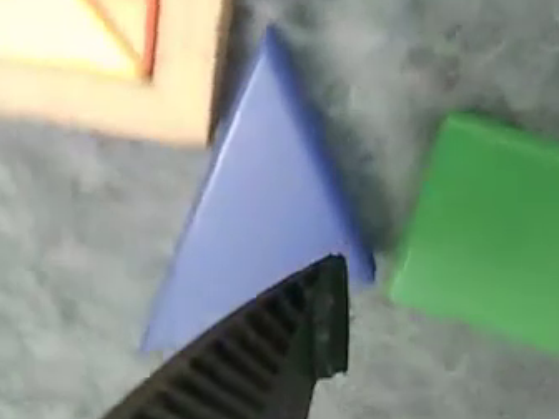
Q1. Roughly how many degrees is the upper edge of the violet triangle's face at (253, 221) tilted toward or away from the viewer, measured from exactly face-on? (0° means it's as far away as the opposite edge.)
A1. 25° toward the viewer

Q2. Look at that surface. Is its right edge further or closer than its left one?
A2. closer

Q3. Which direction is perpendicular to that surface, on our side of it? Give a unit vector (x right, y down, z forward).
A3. [-0.18, 0.40, -0.90]

